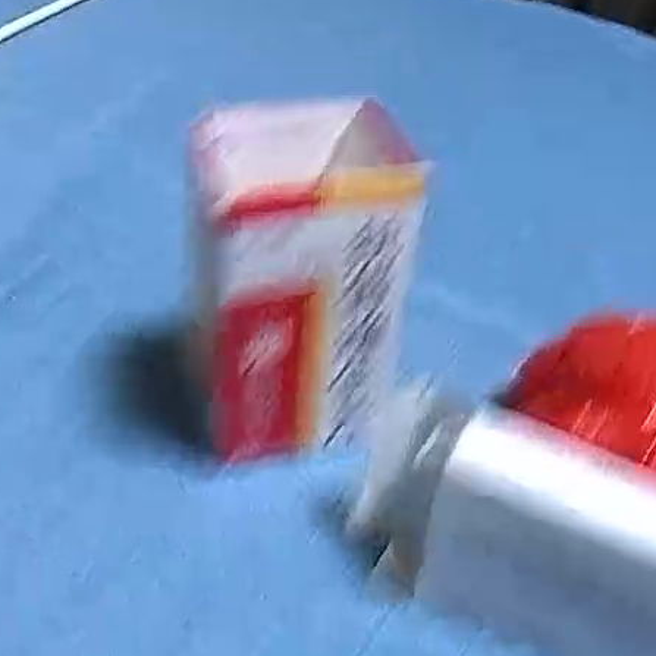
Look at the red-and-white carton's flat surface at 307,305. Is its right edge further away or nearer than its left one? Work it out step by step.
Normal (right, down, forward): (0.36, 0.56, -0.75)
Result: further away
